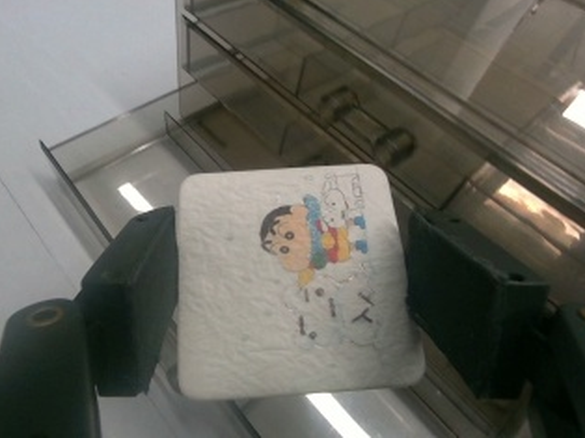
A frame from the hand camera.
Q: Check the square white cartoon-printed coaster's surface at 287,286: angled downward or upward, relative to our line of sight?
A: up
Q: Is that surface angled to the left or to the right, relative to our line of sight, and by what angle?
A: 2 deg right
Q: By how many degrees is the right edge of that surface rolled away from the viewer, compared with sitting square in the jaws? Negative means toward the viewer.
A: -3
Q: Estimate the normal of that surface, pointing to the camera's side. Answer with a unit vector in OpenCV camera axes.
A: (0.04, -0.36, -0.93)
